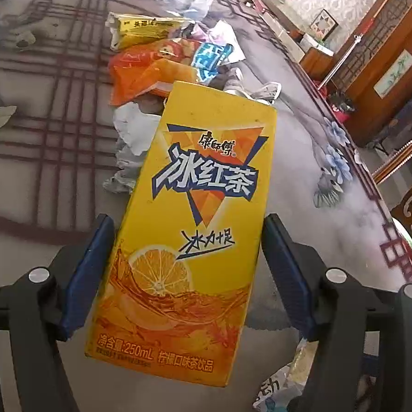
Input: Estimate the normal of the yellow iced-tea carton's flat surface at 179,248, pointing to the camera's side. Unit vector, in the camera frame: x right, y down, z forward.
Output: x=0.15, y=-0.28, z=-0.95
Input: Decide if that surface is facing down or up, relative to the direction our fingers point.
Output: Up.
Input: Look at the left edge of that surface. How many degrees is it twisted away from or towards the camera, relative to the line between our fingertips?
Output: 5° towards the camera.
